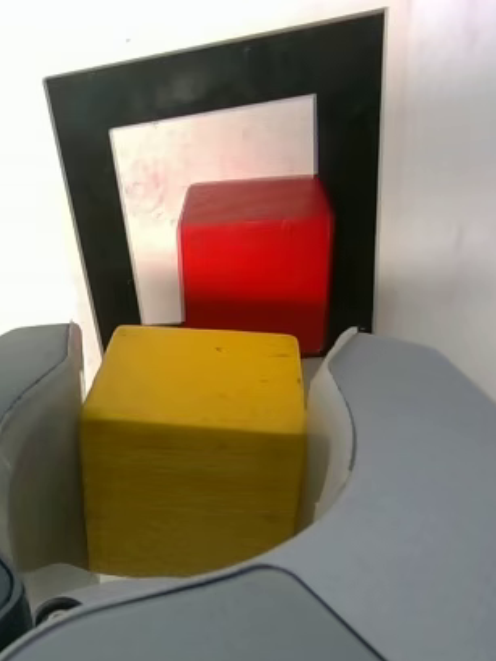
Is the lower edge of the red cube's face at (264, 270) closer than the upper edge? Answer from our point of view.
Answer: no
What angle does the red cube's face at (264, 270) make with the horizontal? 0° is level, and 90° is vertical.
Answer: 3 degrees
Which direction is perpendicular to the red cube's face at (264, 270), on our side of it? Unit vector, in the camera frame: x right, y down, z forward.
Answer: (-0.01, 0.43, -0.91)
